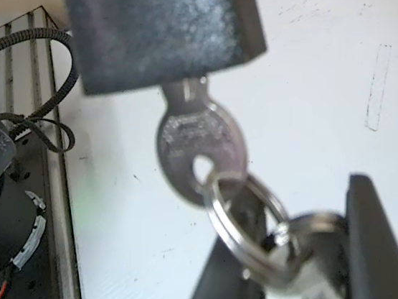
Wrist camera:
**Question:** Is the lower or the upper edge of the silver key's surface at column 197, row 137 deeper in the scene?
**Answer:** The lower edge

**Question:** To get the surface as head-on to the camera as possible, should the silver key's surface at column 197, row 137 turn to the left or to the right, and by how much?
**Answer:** Turn it to the right by 21 degrees

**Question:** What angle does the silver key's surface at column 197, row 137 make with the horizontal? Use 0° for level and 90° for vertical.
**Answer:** 59 degrees

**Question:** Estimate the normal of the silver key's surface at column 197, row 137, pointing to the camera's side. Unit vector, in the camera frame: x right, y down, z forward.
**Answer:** (-0.31, 0.47, -0.83)

